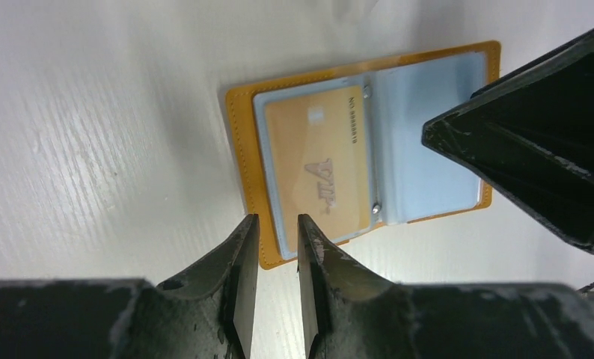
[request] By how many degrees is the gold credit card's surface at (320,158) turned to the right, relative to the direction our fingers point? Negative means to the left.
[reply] 24
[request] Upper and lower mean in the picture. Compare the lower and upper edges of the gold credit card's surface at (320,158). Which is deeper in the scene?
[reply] Lower.
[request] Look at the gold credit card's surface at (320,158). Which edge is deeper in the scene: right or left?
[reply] Right.
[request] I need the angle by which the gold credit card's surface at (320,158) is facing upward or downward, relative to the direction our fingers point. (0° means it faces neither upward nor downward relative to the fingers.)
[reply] Up by 34 degrees.
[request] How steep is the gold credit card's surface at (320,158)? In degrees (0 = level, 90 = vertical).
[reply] 1 degree.
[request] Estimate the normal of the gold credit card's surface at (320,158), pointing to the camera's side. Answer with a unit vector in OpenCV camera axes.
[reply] (0.38, 0.26, -0.88)
